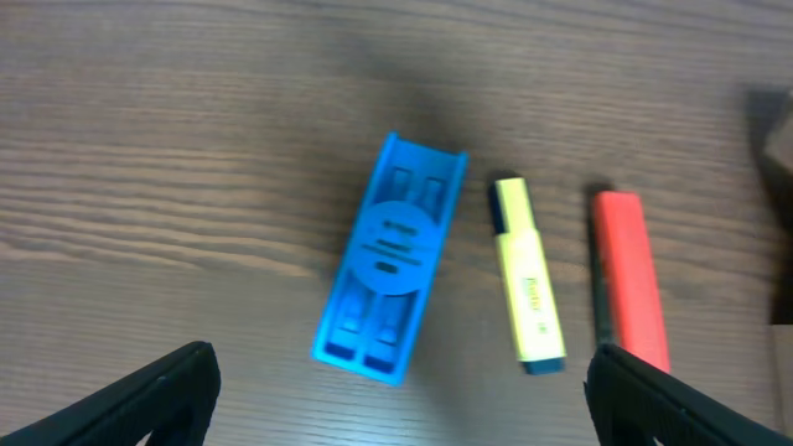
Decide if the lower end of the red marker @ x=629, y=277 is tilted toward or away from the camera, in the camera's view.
Toward
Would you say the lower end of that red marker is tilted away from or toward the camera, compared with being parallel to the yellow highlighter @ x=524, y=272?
Toward
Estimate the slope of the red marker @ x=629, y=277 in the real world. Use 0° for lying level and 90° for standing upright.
8 degrees
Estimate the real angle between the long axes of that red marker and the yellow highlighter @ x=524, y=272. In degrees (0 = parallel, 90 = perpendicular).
13 degrees
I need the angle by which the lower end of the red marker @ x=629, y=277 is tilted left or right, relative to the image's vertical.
11 degrees right
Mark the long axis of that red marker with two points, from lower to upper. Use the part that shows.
x=647, y=371 and x=613, y=190
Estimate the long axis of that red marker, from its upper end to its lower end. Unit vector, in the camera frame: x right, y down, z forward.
x=-0.03, y=0.93, z=-0.37
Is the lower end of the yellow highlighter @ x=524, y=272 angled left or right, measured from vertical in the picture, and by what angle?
11 degrees right
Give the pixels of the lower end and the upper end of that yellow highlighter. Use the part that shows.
x=544, y=373 and x=506, y=178
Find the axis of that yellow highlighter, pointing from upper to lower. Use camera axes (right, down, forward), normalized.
x=0.13, y=0.97, z=-0.21
